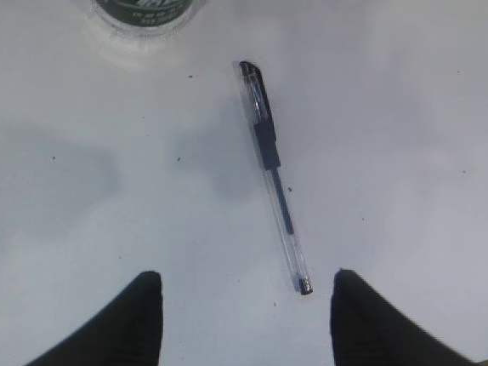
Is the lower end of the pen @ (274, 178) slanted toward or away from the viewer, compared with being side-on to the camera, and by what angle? 5° away from the viewer
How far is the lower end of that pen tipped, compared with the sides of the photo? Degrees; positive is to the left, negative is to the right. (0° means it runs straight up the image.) -13
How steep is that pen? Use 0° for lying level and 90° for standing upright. 3°
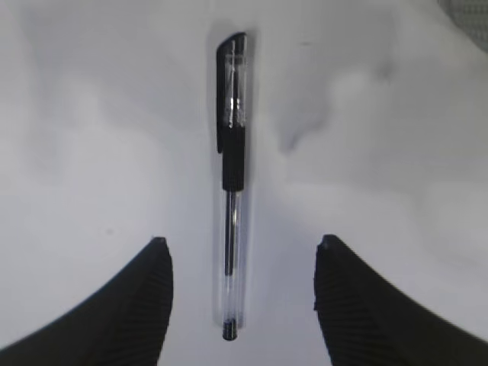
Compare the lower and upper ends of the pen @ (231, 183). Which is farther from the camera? the lower end
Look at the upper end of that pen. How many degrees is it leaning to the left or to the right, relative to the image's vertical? 1° to the left
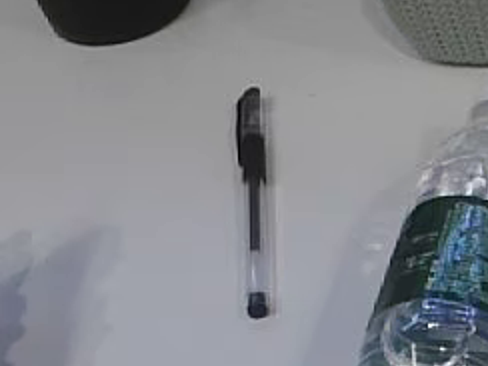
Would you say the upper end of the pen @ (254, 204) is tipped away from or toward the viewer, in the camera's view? away from the viewer
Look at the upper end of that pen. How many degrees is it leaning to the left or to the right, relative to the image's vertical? 3° to the left
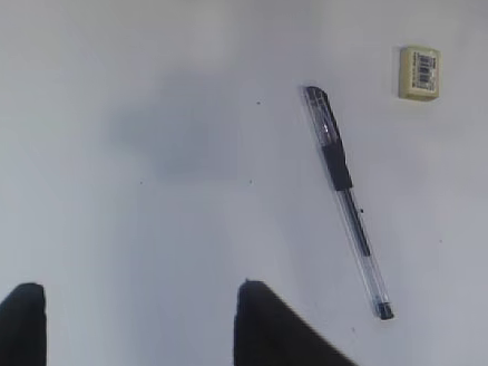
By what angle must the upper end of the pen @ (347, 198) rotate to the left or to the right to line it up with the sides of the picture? turn it 17° to the right
